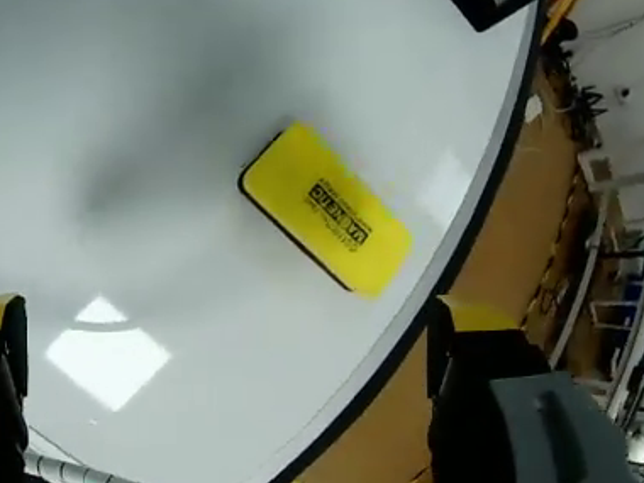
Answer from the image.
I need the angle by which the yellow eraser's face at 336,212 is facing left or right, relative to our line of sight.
Right by 27°
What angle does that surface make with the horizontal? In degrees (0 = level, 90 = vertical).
2°
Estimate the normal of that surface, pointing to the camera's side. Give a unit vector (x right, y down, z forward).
[0.42, 0.07, -0.90]
